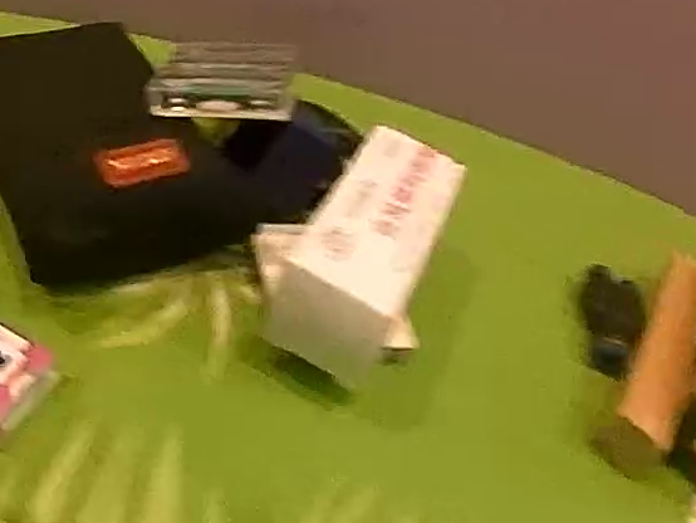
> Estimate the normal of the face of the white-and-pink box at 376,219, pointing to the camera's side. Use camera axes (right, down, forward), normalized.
(0.32, -0.66, -0.68)
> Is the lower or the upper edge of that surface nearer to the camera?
lower
